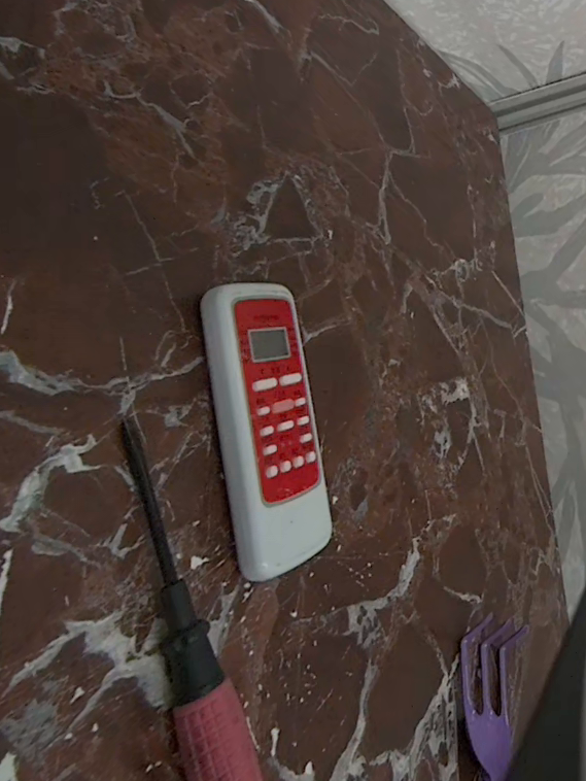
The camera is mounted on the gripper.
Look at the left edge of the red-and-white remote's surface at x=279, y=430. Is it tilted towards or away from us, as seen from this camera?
towards
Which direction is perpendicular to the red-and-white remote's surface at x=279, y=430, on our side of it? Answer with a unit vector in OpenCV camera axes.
x=0.78, y=-0.18, z=-0.61
